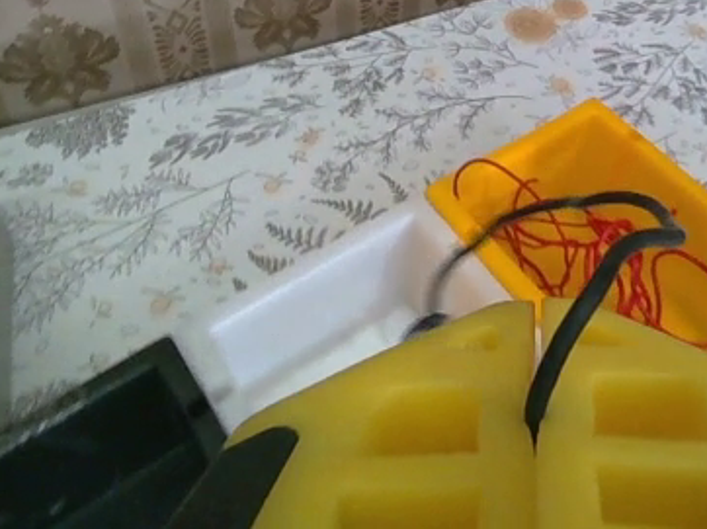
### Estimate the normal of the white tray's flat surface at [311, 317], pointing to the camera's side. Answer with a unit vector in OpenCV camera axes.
[0.53, 0.71, -0.46]

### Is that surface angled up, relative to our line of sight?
No

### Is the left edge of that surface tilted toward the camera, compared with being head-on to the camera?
Yes

